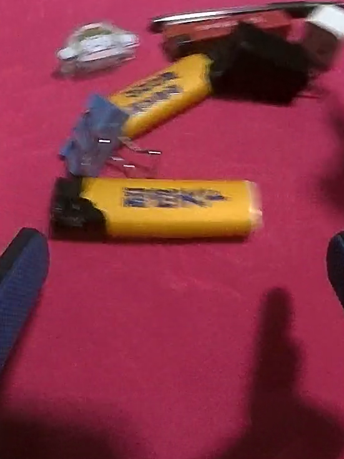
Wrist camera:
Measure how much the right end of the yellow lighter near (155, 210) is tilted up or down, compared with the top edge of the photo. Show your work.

Ends: right (261, 208); left (50, 207)
Result: 0°

